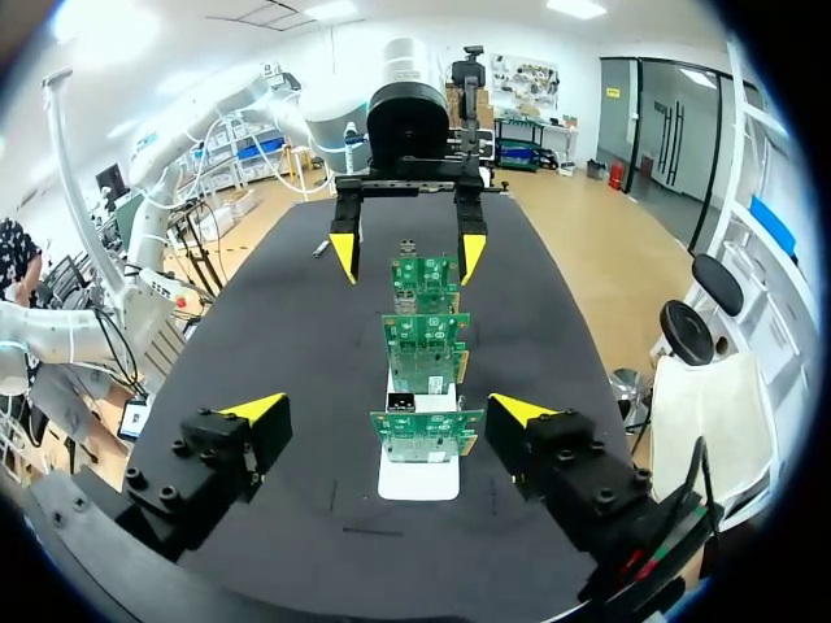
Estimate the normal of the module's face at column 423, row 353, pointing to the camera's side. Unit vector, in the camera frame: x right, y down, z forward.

x=0.00, y=0.69, z=-0.72

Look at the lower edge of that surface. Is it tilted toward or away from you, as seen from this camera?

away

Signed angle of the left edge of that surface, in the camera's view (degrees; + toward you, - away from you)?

2

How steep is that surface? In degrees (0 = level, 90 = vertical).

89 deg

